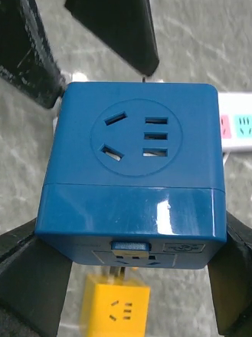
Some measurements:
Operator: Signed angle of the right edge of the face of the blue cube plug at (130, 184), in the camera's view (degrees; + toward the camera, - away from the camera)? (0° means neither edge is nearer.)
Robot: 4
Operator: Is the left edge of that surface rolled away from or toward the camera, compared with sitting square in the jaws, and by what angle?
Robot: toward by 1 deg
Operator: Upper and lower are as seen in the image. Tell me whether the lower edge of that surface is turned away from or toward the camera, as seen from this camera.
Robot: toward
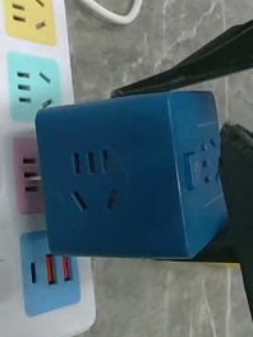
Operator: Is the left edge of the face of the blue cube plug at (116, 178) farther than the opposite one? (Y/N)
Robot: Y
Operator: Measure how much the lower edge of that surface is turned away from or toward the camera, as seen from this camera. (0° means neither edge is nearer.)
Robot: away by 10 deg
